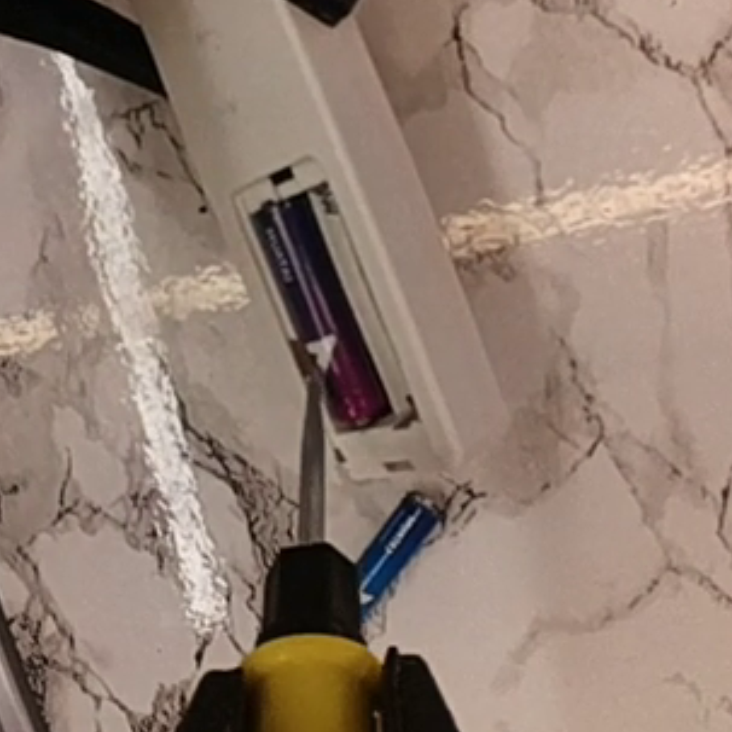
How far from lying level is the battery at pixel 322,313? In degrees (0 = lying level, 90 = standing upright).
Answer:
0°
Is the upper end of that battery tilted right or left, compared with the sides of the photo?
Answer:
left
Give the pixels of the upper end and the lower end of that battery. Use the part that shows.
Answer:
272,201 and 372,424
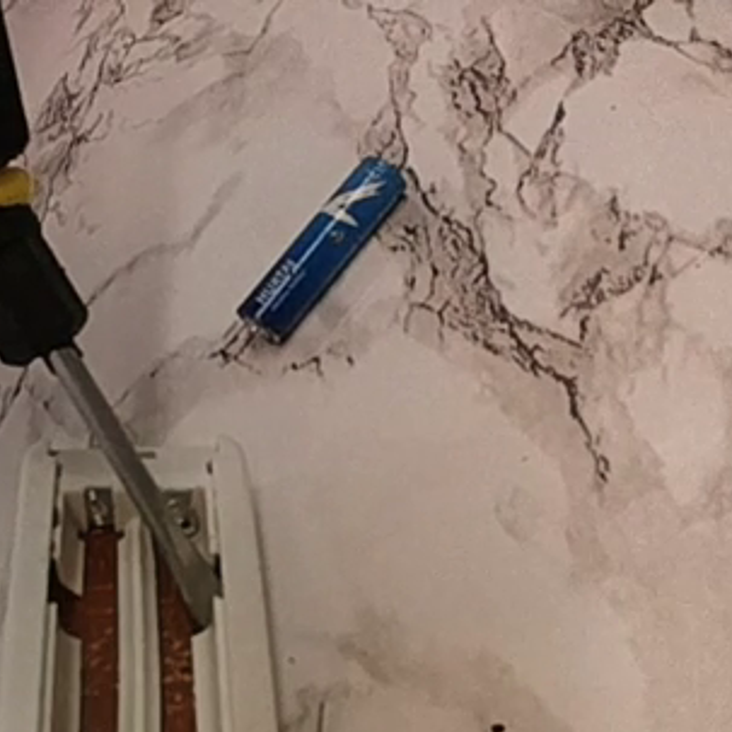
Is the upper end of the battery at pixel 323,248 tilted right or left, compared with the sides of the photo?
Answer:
right
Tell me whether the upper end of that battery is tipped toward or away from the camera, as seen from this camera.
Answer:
away
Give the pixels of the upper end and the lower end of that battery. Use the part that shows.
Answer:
389,163 and 258,334
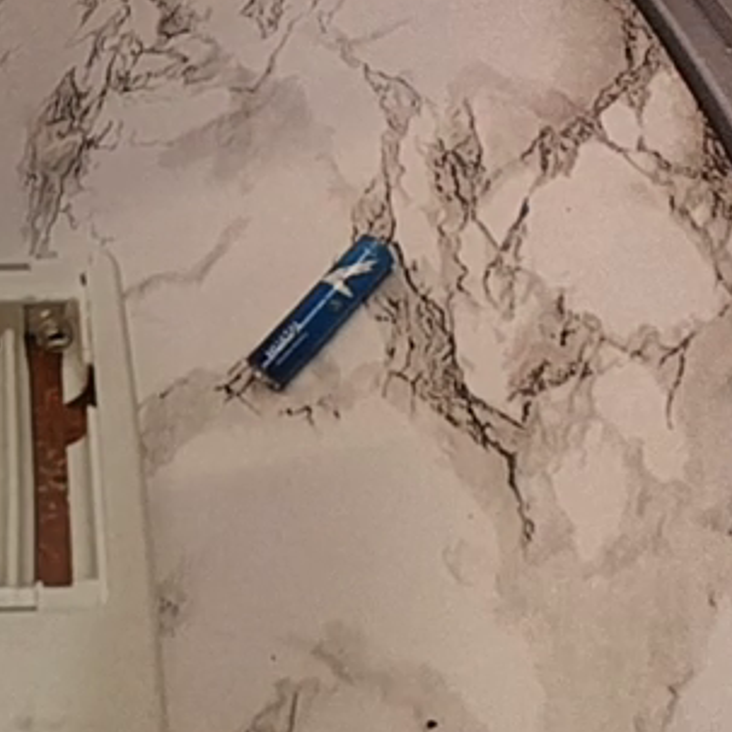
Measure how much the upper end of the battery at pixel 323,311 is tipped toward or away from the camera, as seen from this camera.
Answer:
away by 14°
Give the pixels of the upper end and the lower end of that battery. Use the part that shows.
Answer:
385,242 and 260,378
